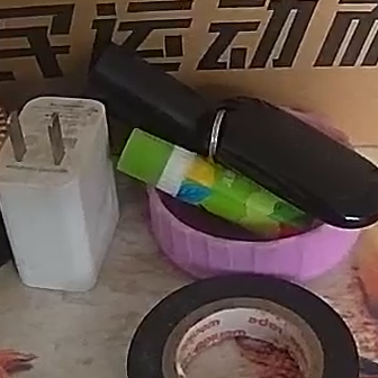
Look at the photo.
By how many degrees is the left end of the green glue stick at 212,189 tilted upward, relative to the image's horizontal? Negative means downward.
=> 25
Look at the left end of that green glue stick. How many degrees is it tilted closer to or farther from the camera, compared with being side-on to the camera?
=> 2 degrees closer
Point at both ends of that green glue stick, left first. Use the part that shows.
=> 122,147 and 302,230
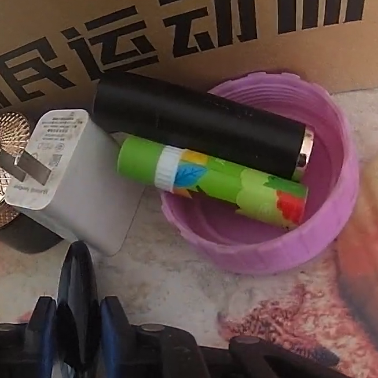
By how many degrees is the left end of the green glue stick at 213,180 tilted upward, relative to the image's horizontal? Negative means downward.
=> 17
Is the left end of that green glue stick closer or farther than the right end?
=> farther
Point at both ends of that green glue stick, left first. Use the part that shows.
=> 119,152 and 305,210
